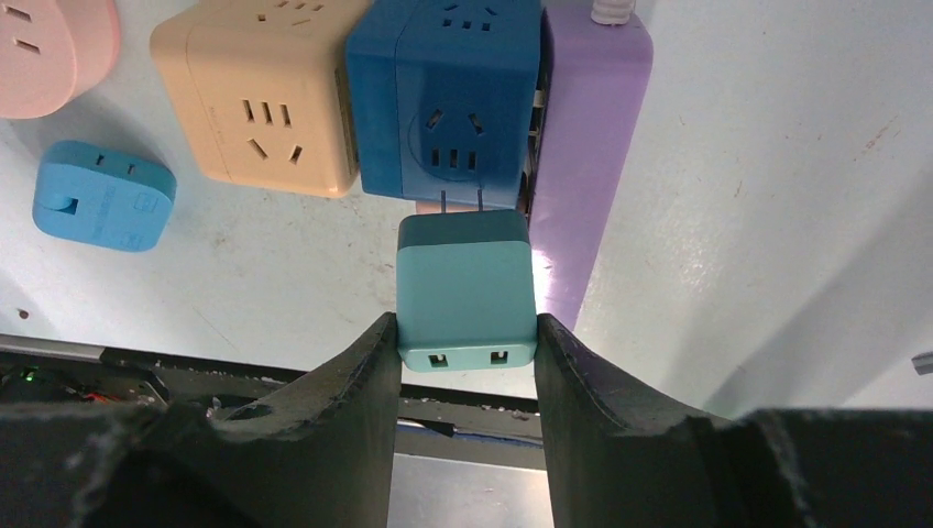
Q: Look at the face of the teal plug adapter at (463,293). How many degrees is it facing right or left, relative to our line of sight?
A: left by 1 deg
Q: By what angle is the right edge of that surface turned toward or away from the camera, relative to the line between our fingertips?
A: 0 deg
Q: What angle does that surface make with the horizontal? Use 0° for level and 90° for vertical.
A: 62 deg
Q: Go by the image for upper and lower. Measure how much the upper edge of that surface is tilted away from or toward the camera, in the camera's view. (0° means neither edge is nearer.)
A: away by 13 deg
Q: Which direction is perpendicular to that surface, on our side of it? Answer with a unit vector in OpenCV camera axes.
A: x=-0.02, y=-0.28, z=-0.96
